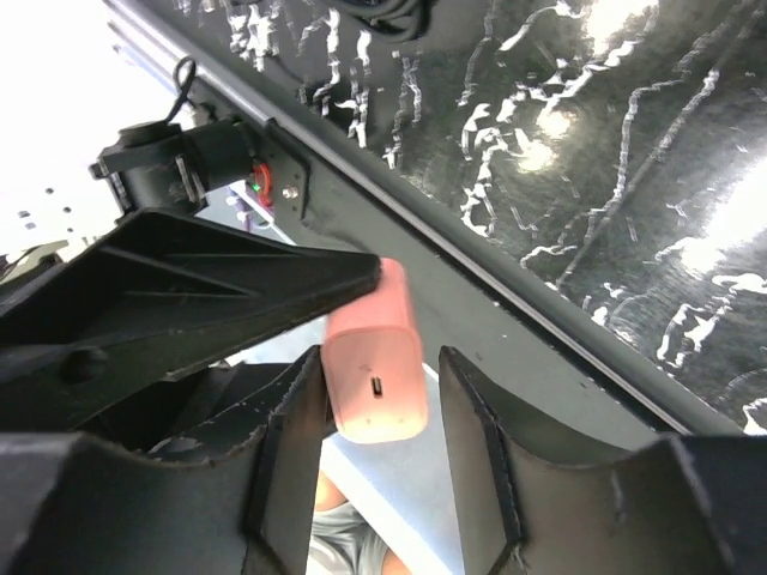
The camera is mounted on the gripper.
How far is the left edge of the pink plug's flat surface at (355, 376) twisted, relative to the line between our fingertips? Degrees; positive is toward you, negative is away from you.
1
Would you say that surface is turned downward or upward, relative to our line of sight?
Downward.
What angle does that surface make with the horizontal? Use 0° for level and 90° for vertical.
45°.
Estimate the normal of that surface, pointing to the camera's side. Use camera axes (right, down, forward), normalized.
x=0.01, y=0.43, z=-0.90
